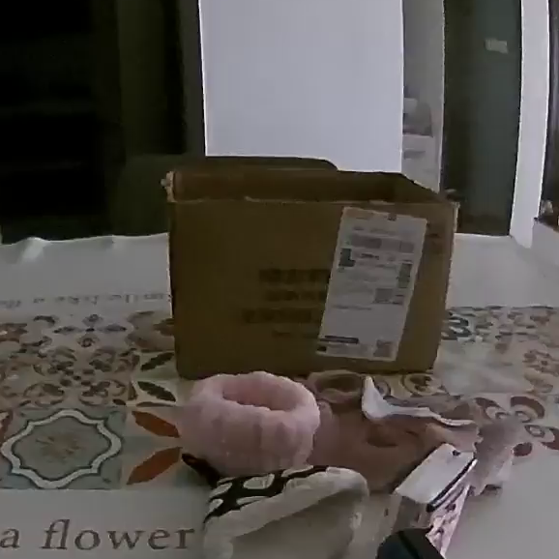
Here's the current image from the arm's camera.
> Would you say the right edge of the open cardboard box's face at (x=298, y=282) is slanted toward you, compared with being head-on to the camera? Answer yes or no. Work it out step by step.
Normal (right, down, forward): (0.17, 0.36, -0.92)
Result: no
